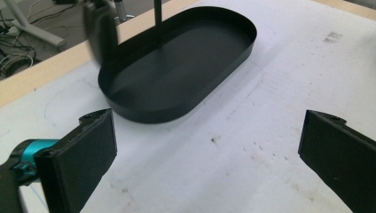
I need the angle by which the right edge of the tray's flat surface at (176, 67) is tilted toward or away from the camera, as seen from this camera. 1 degree away from the camera
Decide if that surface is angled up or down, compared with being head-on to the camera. up
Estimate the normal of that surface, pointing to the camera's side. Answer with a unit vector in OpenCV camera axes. [0.05, -0.59, -0.80]
